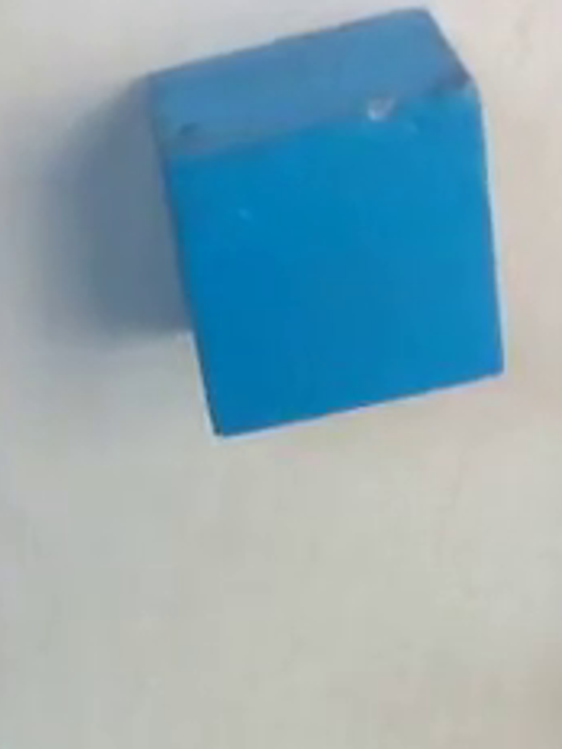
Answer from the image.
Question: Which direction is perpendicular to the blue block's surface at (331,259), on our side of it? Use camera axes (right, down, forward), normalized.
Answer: x=0.11, y=0.39, z=-0.92

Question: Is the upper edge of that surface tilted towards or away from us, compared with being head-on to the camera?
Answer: Towards.

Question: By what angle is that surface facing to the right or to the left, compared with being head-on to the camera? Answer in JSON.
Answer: {"direction": "right", "degrees": 8}

